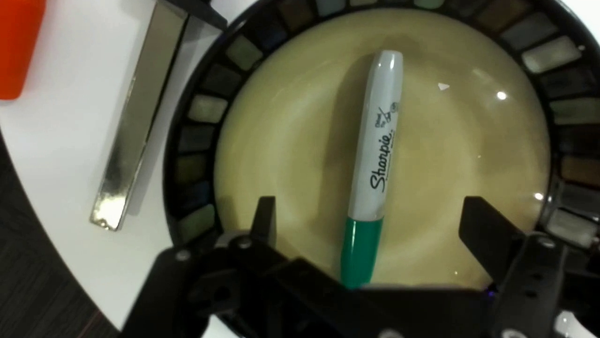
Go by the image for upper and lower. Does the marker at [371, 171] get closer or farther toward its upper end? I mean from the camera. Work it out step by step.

Ends: upper [390, 50]; lower [353, 289]
Axis, lower to upper (right, down, forward): [0.10, -0.97, -0.22]
Result: closer

